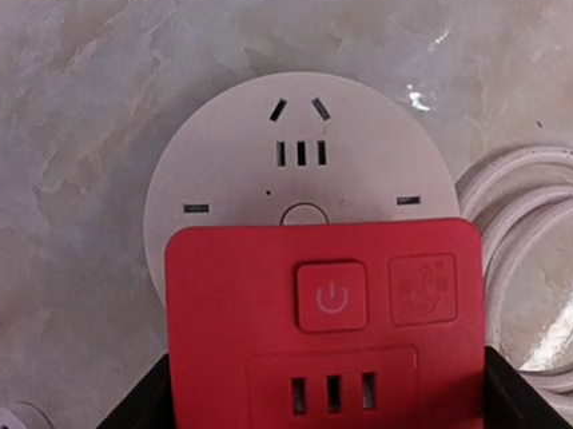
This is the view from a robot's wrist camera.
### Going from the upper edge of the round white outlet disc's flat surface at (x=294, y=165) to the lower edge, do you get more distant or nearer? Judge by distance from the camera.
Nearer.

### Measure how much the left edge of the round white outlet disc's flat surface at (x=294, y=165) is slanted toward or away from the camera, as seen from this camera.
1 degree toward.

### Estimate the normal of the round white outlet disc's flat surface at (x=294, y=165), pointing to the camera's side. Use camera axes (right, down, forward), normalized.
(0.01, -0.11, -0.99)

